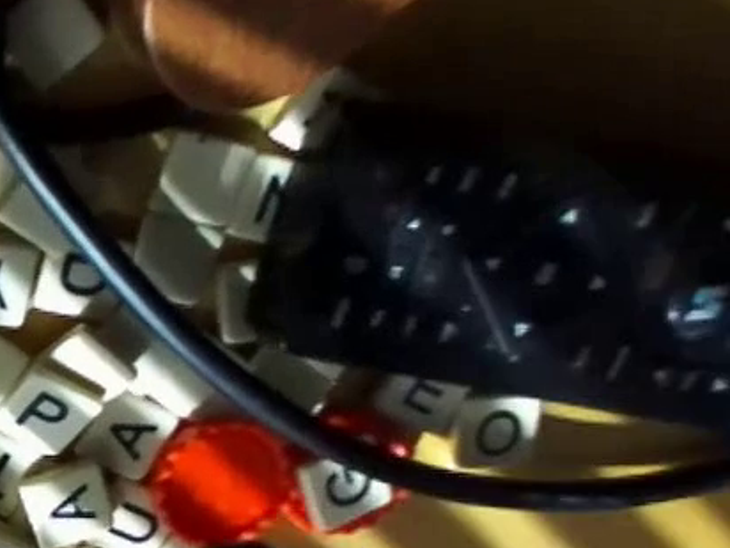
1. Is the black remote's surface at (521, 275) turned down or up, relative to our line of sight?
Down
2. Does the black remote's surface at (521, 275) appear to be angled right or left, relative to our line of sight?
Right
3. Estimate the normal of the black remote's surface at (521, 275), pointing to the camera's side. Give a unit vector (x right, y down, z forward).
(0.53, 0.33, -0.78)
